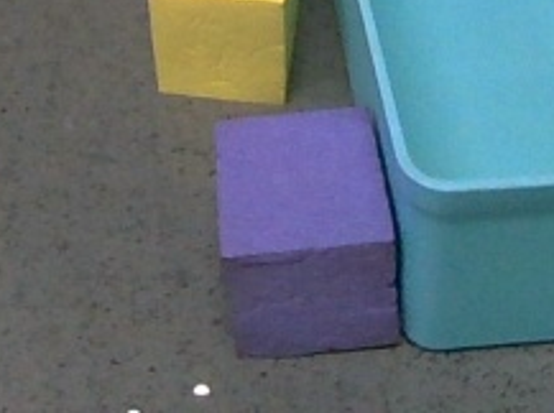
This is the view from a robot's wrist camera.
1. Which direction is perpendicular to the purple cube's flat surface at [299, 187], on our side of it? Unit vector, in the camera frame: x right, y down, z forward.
(-0.03, -0.59, -0.80)
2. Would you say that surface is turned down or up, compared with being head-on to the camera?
Up
